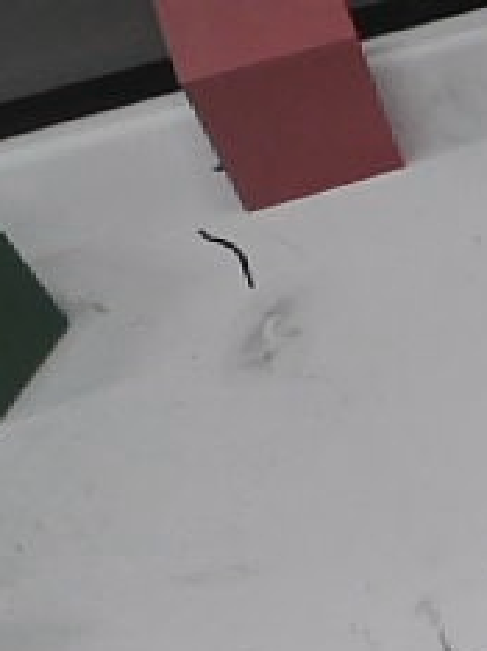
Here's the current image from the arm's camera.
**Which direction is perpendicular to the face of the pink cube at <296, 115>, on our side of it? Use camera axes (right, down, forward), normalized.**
(0.19, 0.73, -0.66)

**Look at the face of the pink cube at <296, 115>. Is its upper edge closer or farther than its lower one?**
closer

